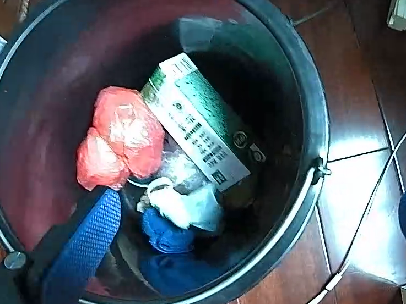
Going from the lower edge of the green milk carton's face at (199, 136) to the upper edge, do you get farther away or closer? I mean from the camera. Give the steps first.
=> Normal (right, down, forward): x=-0.57, y=0.50, z=-0.65
Result: Closer.
